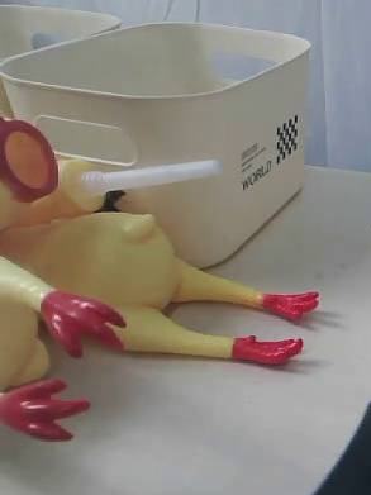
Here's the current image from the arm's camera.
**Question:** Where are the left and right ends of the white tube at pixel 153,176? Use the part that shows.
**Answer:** 81,185 and 221,167

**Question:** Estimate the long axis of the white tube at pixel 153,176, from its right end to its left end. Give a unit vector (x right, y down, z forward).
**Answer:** x=-0.93, y=0.14, z=0.34

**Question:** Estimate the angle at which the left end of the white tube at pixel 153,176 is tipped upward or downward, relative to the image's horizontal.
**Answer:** 7° downward.

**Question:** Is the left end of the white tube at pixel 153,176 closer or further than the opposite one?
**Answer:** Further.

